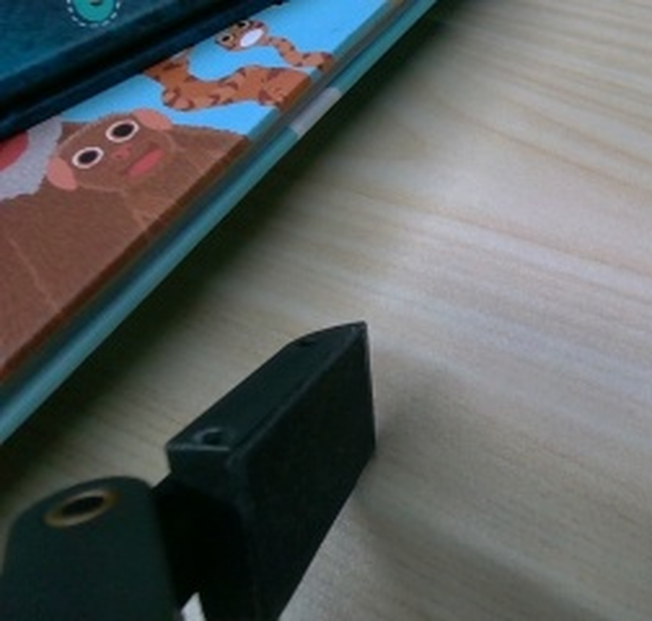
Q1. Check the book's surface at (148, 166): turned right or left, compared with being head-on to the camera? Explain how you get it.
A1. Normal (right, down, forward): (-0.29, -0.48, -0.83)
Result: left

